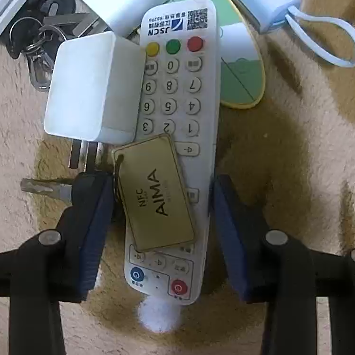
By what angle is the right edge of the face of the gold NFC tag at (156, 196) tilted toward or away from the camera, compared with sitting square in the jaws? 18 degrees toward.
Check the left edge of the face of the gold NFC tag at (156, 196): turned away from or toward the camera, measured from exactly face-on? Away.
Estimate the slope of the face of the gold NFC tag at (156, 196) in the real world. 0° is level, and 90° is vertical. 11 degrees.
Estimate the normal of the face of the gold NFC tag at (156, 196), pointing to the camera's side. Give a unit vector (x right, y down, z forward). (-0.26, 0.06, -0.96)
